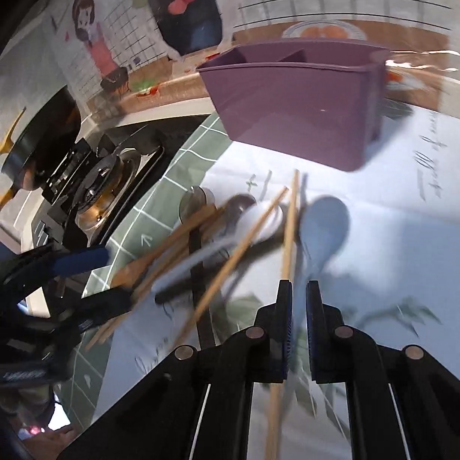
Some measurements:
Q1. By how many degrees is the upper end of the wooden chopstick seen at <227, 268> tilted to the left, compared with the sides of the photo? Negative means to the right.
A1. -35

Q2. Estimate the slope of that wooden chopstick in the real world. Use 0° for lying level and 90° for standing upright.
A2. 2°

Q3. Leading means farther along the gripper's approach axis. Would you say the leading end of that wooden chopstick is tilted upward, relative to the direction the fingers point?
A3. Yes

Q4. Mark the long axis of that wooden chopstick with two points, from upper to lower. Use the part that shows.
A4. <287, 187> and <173, 350>

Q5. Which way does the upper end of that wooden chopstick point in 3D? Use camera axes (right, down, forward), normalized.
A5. (0.59, -0.77, 0.24)

